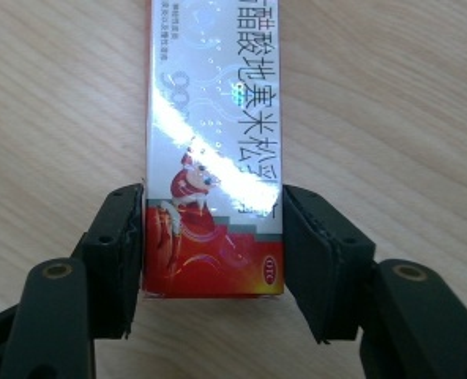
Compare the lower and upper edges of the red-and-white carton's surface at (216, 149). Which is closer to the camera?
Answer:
The lower edge
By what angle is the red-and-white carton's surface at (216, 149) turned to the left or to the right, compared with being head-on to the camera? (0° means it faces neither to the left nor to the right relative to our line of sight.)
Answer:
5° to the right
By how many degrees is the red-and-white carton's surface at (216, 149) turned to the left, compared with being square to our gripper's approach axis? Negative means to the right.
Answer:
1
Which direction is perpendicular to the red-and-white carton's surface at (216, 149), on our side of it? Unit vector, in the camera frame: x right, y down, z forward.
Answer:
(0.14, -0.09, -0.99)
